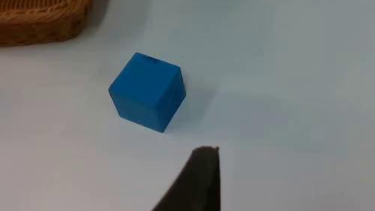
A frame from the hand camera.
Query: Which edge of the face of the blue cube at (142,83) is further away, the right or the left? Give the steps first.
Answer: Normal (right, down, forward): [-0.14, -0.54, -0.83]
Result: left
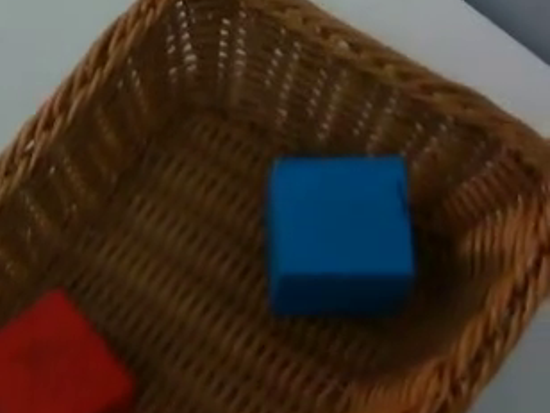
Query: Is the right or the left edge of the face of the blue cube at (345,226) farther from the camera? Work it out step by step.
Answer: Normal (right, down, forward): [0.09, -0.40, -0.91]
Result: right
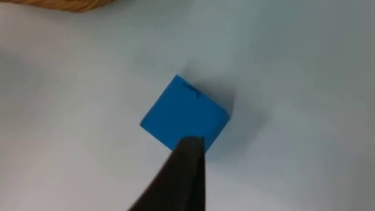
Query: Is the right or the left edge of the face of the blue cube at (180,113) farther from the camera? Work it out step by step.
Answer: Normal (right, down, forward): [-0.18, -0.13, -0.98]
Result: left
